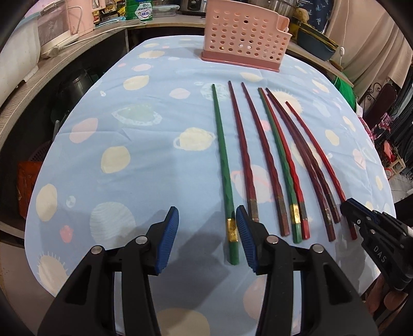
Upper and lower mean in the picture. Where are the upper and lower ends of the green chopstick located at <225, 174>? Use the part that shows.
<212, 84> and <234, 265>
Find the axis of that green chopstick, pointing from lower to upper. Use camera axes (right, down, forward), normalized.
(-0.05, -0.87, 0.49)
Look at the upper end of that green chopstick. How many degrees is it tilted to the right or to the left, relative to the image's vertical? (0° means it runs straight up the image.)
left by 7°
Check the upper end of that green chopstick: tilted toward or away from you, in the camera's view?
away
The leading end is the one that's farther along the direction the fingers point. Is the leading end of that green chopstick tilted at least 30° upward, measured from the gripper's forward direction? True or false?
true
